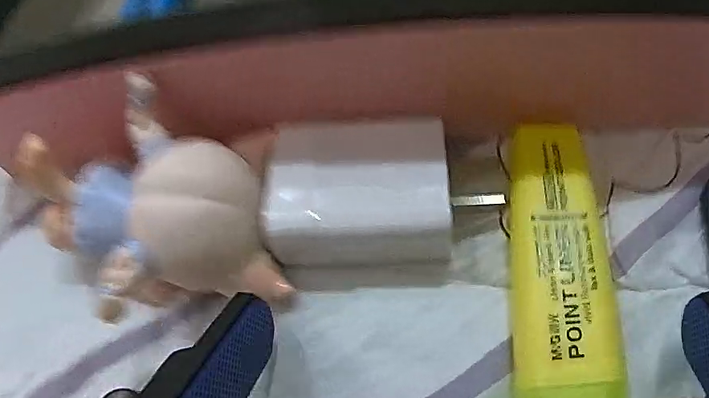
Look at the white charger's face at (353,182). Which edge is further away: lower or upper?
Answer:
upper
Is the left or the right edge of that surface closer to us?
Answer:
right
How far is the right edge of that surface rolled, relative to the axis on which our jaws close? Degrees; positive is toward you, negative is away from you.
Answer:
-3
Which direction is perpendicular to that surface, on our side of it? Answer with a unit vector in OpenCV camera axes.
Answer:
[-0.14, -0.46, -0.88]
